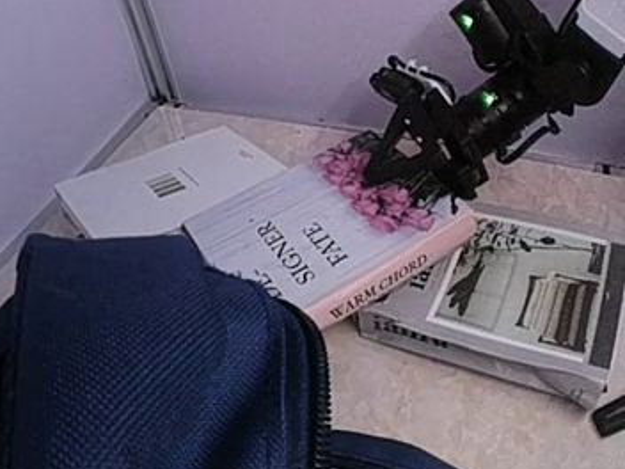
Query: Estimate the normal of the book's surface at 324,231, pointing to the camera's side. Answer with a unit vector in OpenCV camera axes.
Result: x=-0.14, y=-0.70, z=-0.70
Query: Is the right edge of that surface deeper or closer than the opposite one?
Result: Closer
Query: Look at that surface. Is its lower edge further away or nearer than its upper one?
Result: Nearer
